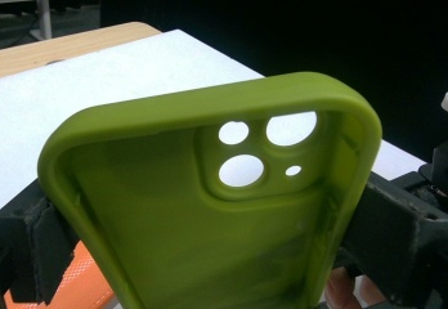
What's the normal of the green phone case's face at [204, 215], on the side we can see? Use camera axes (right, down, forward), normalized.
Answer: x=0.21, y=0.48, z=-0.85
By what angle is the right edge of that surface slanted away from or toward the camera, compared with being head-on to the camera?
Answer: 11 deg away
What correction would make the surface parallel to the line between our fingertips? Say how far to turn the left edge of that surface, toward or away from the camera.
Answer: turn it 5 deg away from the camera
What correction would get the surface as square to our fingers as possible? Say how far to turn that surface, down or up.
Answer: turn it 10 deg up
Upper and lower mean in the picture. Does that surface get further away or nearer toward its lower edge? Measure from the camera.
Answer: further away
